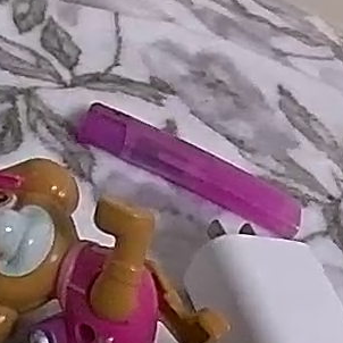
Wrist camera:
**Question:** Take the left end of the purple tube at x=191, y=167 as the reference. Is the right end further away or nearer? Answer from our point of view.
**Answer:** further away

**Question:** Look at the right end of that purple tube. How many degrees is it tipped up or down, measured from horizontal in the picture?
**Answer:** 26 degrees down

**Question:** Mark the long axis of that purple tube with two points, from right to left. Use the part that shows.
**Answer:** x=299, y=226 and x=79, y=118

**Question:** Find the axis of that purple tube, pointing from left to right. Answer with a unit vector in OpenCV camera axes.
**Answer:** (0.90, 0.41, 0.14)

